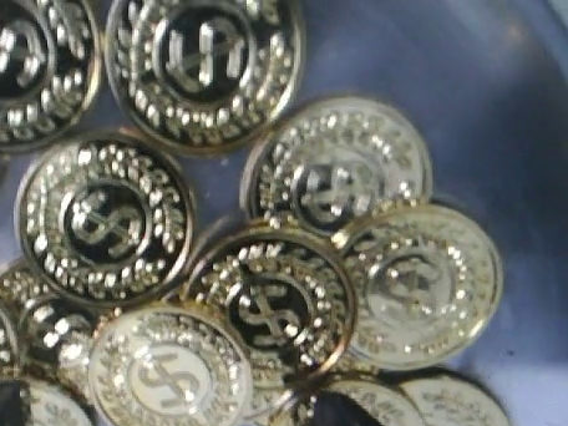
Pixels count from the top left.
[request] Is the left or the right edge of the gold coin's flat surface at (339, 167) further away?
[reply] right
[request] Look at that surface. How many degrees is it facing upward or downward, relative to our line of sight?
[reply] 11 degrees down
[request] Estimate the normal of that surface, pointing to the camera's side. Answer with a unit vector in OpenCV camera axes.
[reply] [0.14, 0.25, -0.96]
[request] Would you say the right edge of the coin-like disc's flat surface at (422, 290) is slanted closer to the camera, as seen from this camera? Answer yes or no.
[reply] no
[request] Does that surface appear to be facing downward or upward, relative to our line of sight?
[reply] down
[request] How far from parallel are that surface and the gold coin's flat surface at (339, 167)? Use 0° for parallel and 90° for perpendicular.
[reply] 1 degree
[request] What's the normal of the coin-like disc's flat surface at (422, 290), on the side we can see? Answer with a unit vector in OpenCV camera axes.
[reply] [0.14, 0.24, -0.96]
